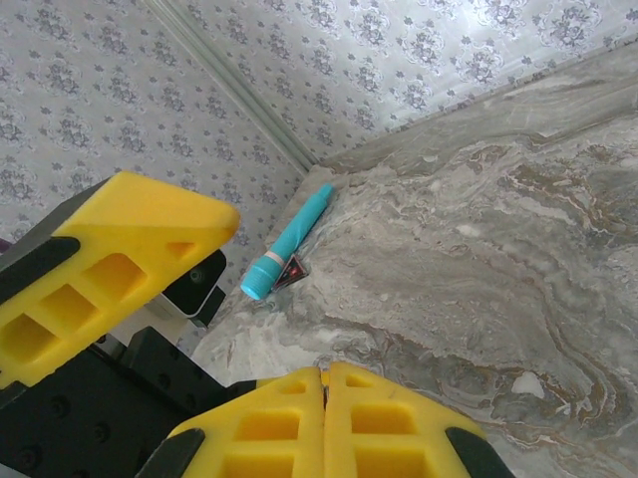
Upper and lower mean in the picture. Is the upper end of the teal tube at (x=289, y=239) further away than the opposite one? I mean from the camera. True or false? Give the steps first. Ends: upper (x=330, y=184); lower (x=248, y=295)
Axis, lower to upper (right, down, forward): x=0.51, y=-0.74, z=0.44
Result: True
